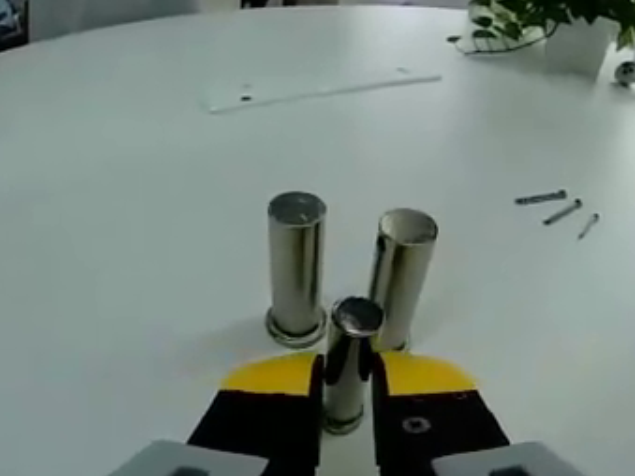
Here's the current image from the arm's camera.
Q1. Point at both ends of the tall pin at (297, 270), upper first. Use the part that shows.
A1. (298, 192) and (297, 347)

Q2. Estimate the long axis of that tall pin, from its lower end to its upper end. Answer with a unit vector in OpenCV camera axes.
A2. x=0.04, y=-0.77, z=-0.64

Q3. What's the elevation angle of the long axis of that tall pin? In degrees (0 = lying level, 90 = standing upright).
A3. 89 degrees

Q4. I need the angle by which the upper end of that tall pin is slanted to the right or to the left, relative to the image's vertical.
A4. 0 degrees

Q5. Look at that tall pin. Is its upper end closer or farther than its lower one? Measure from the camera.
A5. closer

